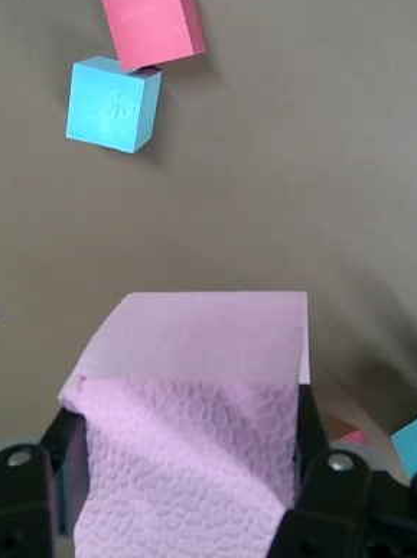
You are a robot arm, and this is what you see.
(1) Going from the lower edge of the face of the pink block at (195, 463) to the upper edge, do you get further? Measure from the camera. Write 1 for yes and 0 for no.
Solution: 0
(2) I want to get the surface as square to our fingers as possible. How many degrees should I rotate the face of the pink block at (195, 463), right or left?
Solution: Turn it 7 degrees right
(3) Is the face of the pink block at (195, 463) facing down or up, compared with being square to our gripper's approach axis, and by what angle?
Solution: 2 degrees down
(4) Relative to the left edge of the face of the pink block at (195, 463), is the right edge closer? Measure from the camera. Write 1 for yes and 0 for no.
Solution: 1
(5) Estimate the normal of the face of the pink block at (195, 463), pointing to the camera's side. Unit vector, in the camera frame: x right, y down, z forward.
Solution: (-0.16, 0.22, -0.96)
